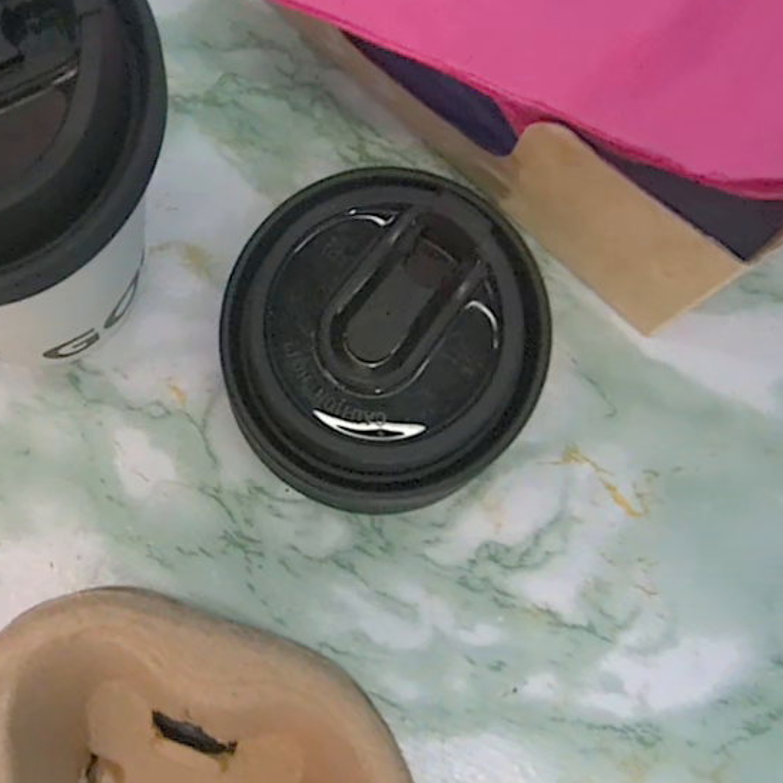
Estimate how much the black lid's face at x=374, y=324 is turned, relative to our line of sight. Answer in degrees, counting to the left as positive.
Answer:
-3
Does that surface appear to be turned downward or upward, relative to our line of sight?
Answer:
upward
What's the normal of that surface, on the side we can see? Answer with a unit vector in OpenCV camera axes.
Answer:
x=0.07, y=-0.12, z=-0.99
